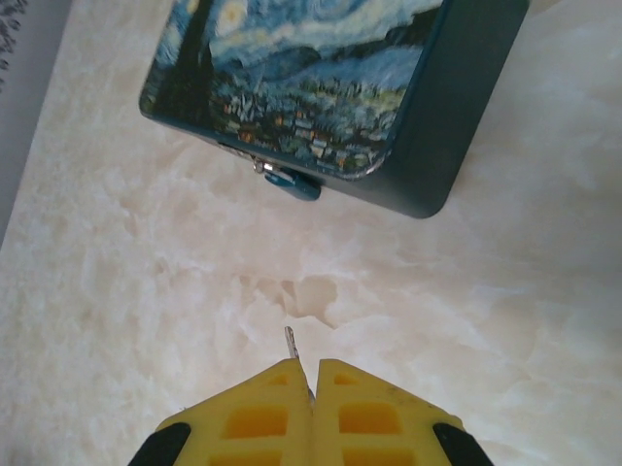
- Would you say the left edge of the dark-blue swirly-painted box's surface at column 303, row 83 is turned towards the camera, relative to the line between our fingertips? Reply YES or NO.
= NO
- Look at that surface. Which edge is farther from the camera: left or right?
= Left.
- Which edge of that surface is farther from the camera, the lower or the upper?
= Upper.
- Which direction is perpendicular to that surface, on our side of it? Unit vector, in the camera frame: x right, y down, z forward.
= [-0.56, -0.18, -0.81]
